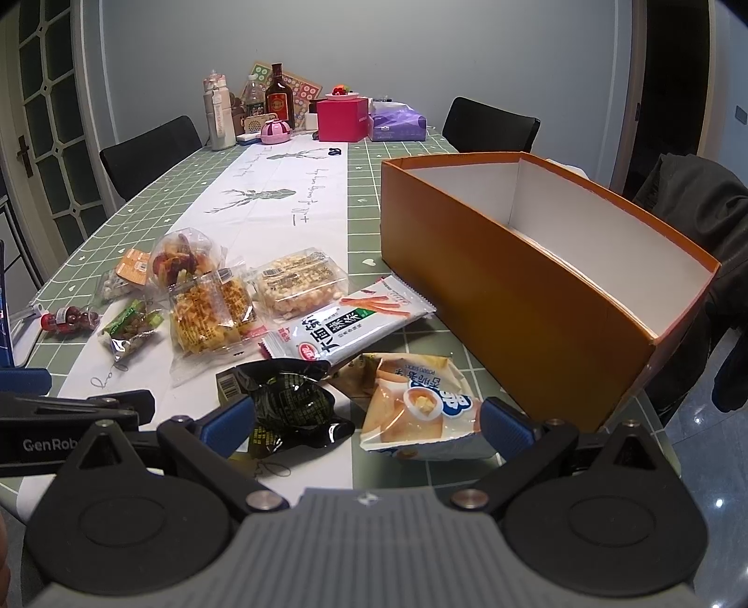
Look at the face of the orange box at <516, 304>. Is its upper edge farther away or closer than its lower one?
closer
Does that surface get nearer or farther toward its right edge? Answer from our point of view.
nearer
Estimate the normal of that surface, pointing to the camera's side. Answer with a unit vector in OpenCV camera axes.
[-0.89, 0.28, -0.36]
